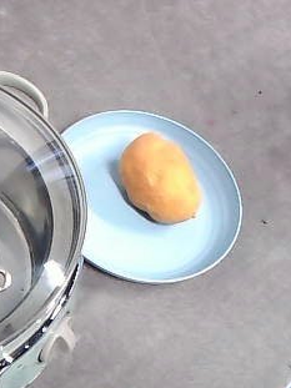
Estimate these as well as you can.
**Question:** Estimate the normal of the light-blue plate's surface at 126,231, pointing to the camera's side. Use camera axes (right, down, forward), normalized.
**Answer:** (0.25, -0.56, -0.79)

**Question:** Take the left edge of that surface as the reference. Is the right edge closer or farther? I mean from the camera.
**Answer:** farther

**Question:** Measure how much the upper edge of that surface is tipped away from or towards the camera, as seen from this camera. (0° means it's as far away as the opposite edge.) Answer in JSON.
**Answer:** {"direction": "away", "degrees": 32}

